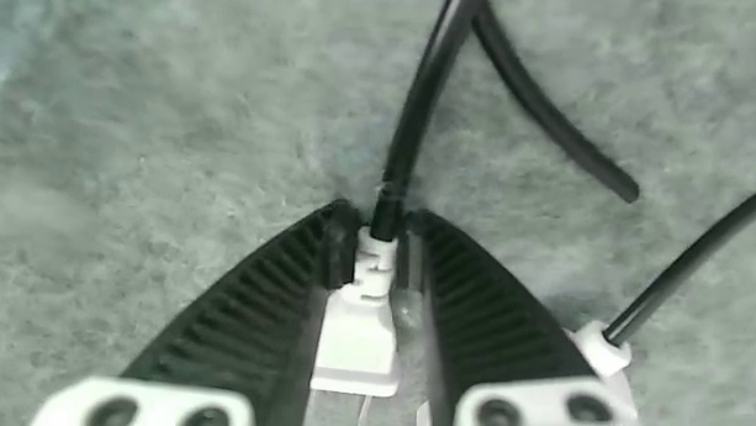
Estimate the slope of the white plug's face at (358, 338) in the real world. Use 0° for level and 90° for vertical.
11°

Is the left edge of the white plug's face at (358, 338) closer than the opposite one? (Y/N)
N

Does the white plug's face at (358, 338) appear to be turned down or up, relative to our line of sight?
Down

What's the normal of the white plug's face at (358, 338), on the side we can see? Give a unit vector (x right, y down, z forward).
[-0.12, 0.45, -0.88]

